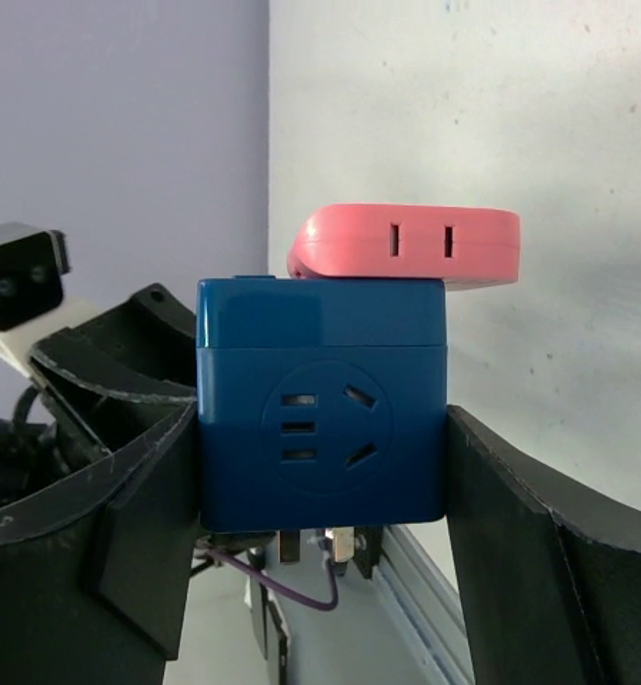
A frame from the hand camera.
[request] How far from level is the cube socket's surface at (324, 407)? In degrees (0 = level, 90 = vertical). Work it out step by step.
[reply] Normal (right, down, forward): [0.09, 0.06, -0.99]
Up: [-0.93, 0.10, -0.34]
Result: 75°
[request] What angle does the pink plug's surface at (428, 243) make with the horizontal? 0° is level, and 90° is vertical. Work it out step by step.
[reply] Normal (right, down, forward): [0.16, 0.07, -0.99]
Up: [-0.93, 0.10, -0.34]
Result: 79°
